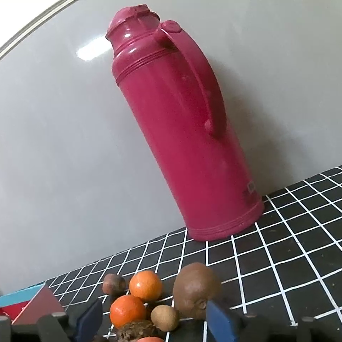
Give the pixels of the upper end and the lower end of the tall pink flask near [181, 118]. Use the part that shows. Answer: [123, 8] and [229, 235]
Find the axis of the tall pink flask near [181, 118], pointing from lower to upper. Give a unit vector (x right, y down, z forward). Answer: [-0.40, -0.91, -0.13]
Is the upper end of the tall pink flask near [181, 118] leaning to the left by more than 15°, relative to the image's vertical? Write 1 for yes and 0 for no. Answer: 1
